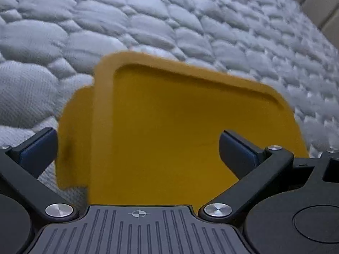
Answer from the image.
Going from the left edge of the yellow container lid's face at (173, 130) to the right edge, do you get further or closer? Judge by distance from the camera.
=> further
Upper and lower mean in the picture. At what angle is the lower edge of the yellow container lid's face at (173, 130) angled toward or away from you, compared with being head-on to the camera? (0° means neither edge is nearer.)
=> toward me by 29°
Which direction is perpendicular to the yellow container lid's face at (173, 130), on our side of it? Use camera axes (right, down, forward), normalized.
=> (0.47, -0.43, -0.77)
